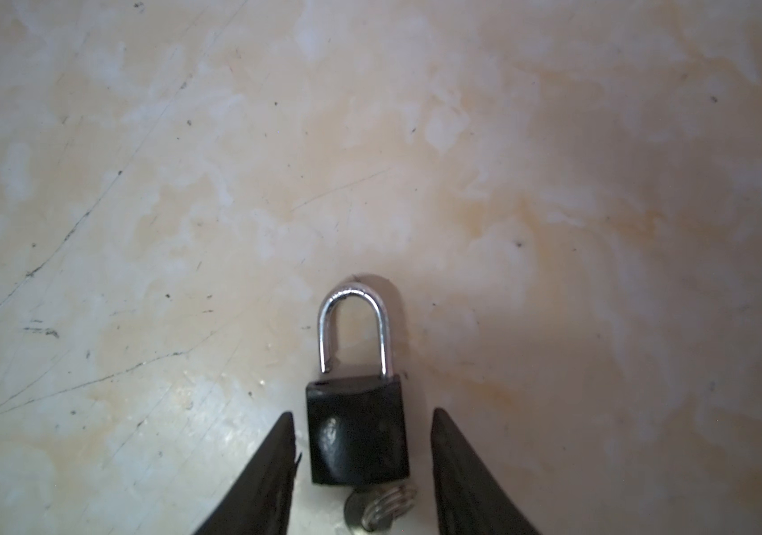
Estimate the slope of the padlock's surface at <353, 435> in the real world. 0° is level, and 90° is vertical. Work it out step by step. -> Normal (right, down, forward): [-0.05, -0.06, -1.00]
Up: [-0.03, -0.08, -1.00]
Result: 2°.
